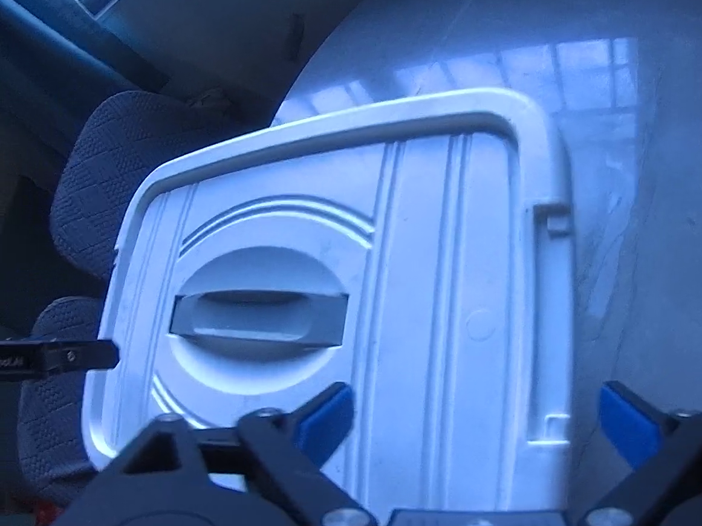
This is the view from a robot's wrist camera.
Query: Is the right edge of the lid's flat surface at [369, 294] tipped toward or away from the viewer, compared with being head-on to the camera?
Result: toward the viewer
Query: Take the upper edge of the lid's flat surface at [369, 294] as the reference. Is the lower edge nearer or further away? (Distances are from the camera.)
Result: nearer
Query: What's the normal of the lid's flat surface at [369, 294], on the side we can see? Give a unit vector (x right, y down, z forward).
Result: x=-0.52, y=-0.36, z=-0.77
